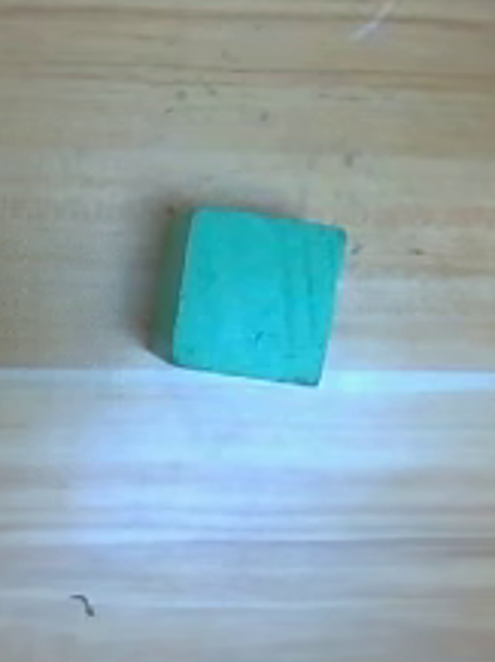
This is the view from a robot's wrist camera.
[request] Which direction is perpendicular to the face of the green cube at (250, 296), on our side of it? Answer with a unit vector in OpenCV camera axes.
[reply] [0.20, 0.06, -0.98]
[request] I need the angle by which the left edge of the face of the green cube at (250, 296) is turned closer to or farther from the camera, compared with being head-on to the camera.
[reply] 12° closer
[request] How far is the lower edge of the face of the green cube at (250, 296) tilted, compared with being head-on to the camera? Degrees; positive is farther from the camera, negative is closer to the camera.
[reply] 2
